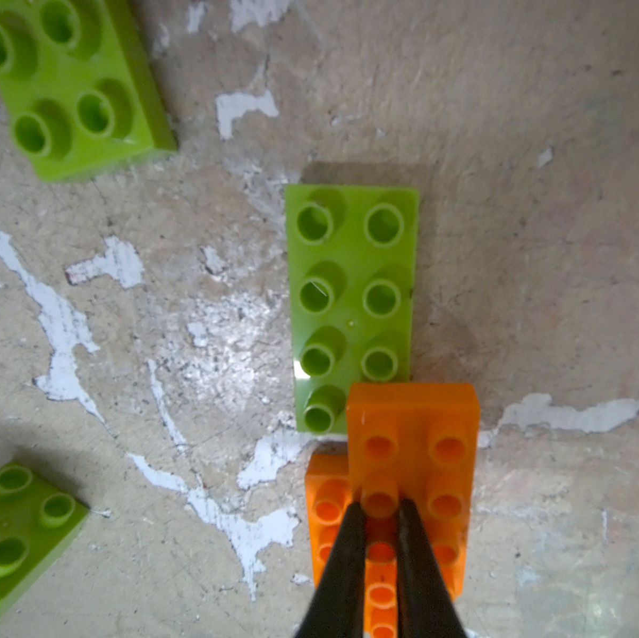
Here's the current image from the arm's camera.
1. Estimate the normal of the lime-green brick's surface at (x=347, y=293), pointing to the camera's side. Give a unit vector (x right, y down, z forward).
x=-0.22, y=0.31, z=-0.93
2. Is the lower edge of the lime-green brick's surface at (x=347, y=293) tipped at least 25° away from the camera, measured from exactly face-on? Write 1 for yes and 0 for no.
0
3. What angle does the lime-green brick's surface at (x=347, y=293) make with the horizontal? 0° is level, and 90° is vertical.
1°.
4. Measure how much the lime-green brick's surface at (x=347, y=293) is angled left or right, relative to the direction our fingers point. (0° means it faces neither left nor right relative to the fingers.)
4° left.
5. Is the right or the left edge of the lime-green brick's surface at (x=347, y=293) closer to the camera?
Right.
